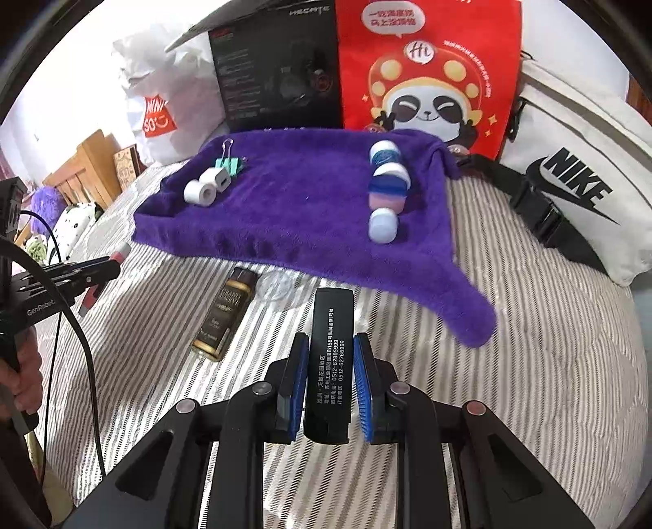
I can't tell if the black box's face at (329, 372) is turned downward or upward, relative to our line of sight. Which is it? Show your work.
Normal (right, down, forward): [0.00, -0.57, -0.82]
Result: up
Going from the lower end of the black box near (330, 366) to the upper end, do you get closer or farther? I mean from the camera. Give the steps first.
Ends: upper (336, 288); lower (323, 443)
Axis, lower to upper (right, down, forward): [0.09, -0.82, 0.57]
Result: farther
